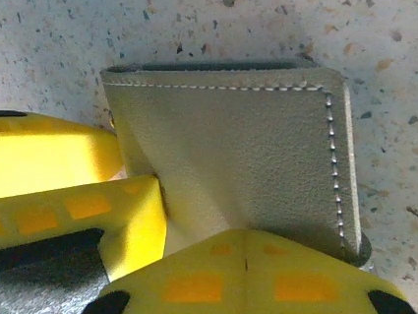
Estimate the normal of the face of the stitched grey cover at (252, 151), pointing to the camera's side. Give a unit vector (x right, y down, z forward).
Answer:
(-0.62, 0.40, -0.67)
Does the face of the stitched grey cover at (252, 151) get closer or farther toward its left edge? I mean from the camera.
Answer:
Farther.
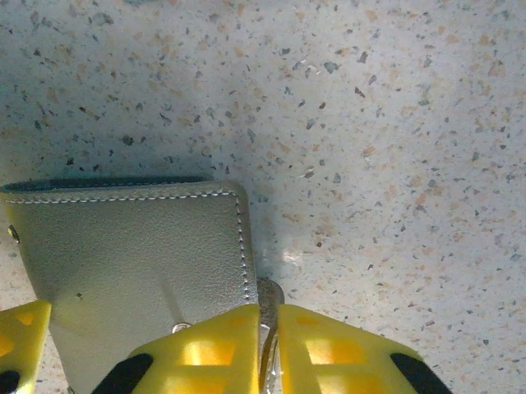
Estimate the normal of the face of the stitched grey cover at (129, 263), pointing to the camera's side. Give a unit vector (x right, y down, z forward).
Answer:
(-0.07, 0.32, -0.95)
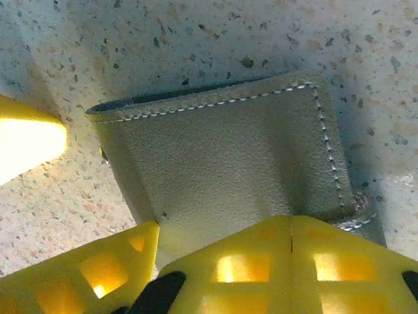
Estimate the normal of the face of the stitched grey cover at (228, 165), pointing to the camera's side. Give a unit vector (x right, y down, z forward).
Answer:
(-0.41, 0.46, -0.79)
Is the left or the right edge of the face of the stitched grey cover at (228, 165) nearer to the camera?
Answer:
Right.
